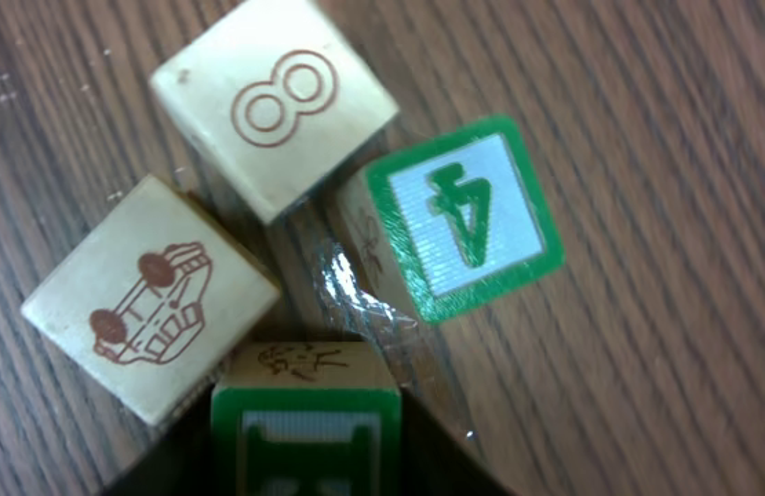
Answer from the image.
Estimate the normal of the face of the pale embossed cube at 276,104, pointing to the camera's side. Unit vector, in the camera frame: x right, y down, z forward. [0.26, 0.01, -0.97]
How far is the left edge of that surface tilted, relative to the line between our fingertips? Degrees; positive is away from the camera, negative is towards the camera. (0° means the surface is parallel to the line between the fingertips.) -7
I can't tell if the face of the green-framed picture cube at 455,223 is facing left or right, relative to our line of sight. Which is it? right
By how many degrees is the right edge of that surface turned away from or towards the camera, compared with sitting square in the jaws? away from the camera by 7°
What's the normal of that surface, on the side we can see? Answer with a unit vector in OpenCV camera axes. [0.25, -0.01, -0.97]
